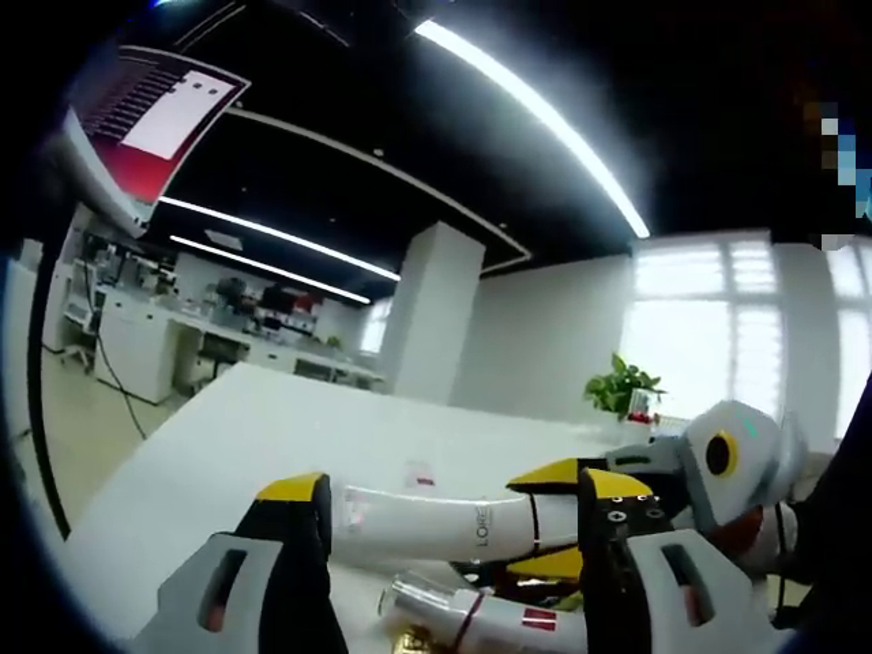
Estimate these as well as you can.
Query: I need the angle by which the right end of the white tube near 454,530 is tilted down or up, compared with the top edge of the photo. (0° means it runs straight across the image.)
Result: 0 degrees
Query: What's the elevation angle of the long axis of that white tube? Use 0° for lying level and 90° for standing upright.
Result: 12 degrees
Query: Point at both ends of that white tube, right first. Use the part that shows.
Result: 578,518 and 330,520
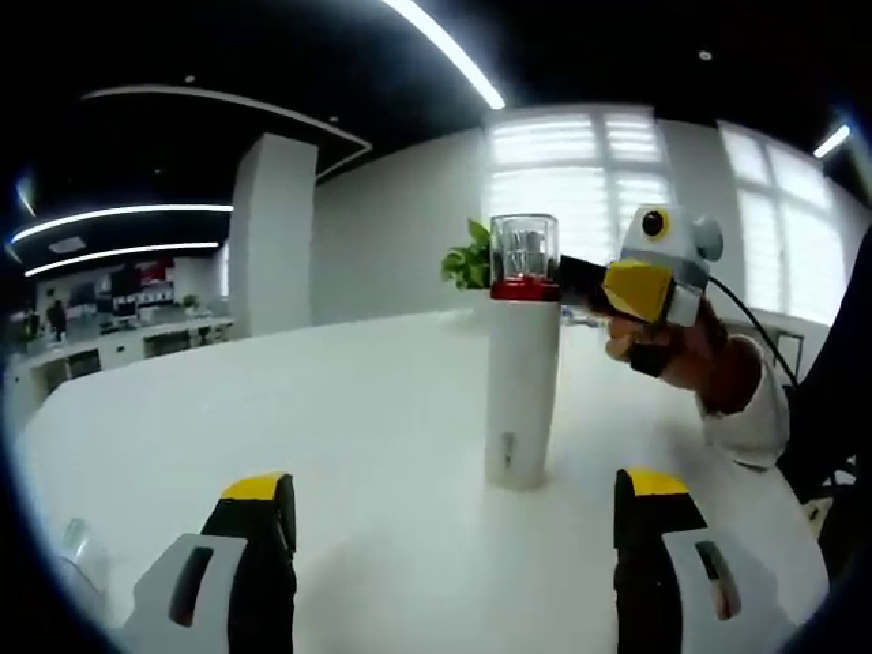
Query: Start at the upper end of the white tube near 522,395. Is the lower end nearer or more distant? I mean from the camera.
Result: More distant
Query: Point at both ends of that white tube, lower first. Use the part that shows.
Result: 513,489 and 525,301
